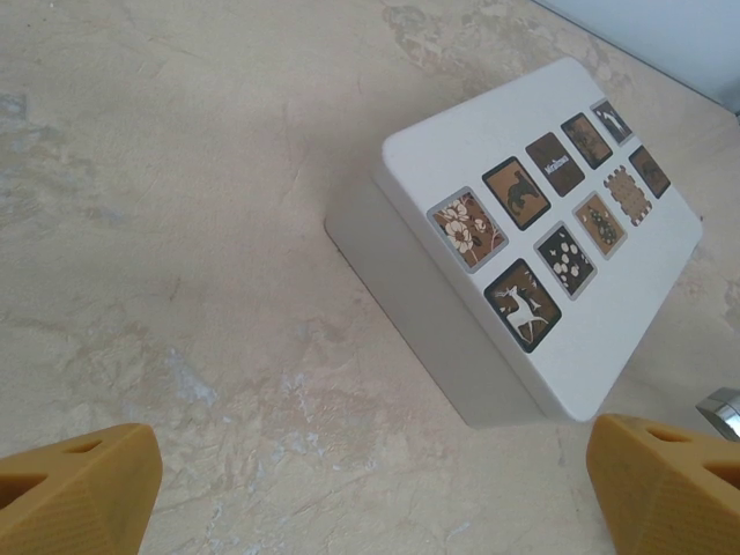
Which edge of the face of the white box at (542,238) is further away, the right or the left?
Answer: The right edge.
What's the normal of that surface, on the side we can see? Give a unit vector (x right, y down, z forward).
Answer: [0.45, -0.33, -0.83]
